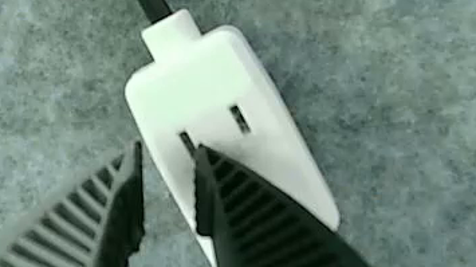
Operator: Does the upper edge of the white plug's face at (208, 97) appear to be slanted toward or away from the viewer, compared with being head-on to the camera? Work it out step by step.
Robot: Normal (right, down, forward): (0.01, 0.20, -0.98)
Result: Toward
